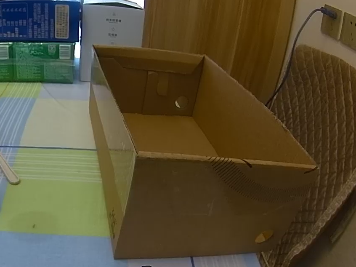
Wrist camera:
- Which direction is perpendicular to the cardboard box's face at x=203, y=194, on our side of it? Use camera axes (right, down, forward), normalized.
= (0.31, 0.50, -0.81)
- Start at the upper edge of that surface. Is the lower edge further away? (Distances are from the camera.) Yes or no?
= yes
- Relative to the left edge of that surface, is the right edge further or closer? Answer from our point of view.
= further
